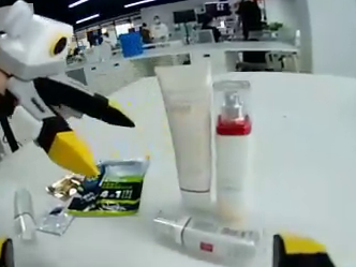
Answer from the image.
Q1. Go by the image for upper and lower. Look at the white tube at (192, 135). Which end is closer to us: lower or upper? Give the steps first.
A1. Ends: upper (183, 63); lower (196, 208)
Axis, lower to upper (right, down, forward): (-0.11, -0.92, -0.38)
Result: Upper

